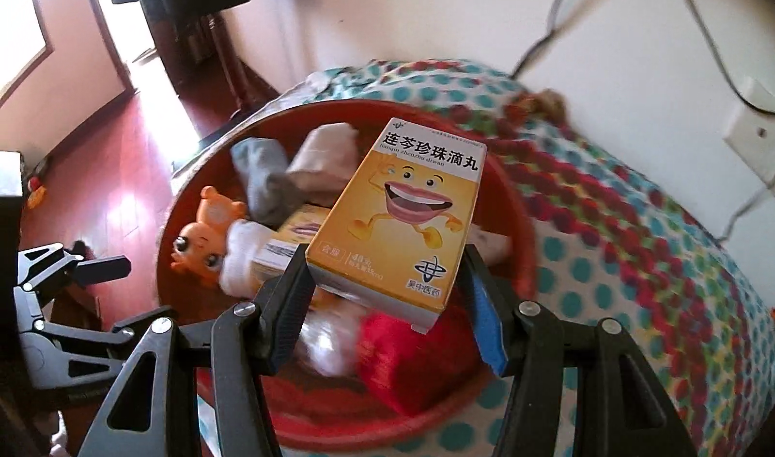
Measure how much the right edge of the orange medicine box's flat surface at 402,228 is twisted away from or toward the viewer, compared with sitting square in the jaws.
1° away from the viewer
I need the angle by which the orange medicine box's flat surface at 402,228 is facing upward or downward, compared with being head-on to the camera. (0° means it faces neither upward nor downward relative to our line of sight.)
27° upward
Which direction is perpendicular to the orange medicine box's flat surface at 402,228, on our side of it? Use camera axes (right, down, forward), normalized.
(0.03, -0.46, -0.89)
